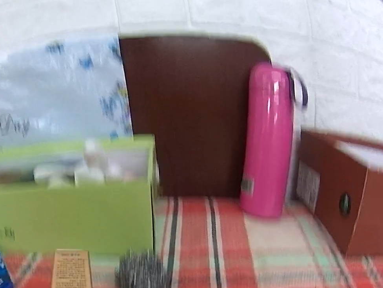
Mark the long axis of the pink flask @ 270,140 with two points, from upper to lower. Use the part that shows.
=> 273,64 and 257,216
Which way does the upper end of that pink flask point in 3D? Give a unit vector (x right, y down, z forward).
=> [0.12, -0.99, -0.06]
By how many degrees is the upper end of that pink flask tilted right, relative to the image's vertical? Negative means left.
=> 6
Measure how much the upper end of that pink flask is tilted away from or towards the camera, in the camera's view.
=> 0°
